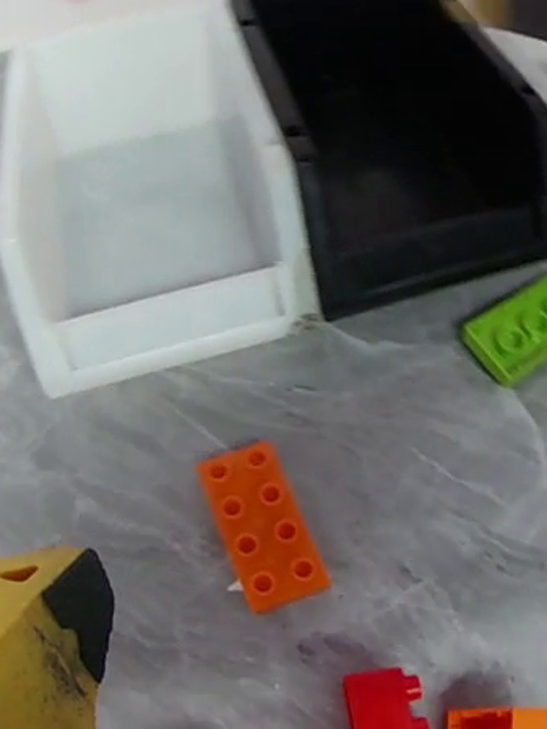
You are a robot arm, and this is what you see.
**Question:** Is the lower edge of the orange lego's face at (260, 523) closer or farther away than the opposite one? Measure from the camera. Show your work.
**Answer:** Normal (right, down, forward): (-0.07, -0.50, -0.86)
Result: Closer

